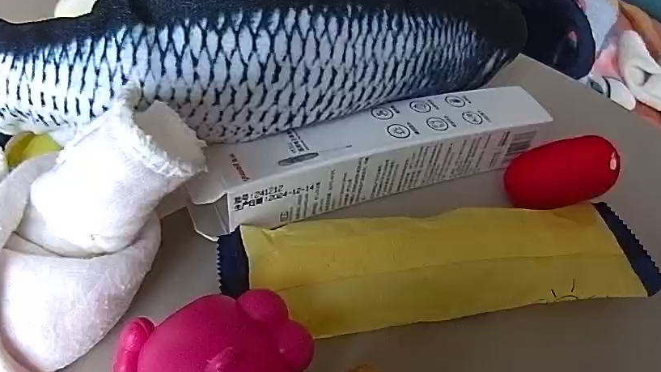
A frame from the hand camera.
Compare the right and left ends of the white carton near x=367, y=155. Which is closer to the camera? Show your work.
Ends: left x=189, y=211; right x=550, y=116
Axis, right to left (right, down, forward): x=-0.89, y=0.27, z=-0.37
Result: the left end
